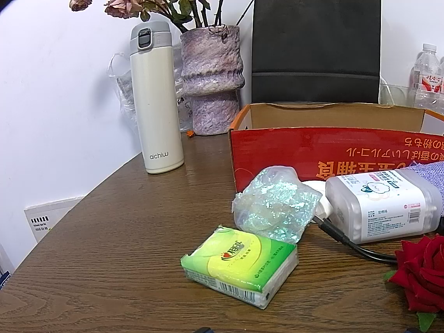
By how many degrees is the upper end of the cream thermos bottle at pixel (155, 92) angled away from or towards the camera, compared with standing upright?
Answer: 2° towards
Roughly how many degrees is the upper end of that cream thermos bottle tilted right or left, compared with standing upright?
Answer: 0°
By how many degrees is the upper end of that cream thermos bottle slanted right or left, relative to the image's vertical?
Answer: 6° left
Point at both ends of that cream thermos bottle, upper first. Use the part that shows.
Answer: (150, 13) and (167, 172)
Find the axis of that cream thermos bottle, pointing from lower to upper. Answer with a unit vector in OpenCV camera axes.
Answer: x=-0.12, y=-0.93, z=-0.34
